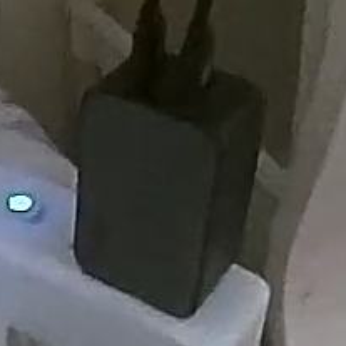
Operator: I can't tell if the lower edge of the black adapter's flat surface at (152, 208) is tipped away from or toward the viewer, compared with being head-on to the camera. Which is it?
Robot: Away
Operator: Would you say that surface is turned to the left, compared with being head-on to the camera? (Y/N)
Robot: Y
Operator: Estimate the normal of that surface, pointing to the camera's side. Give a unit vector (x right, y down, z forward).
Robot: (-0.37, 0.46, -0.81)
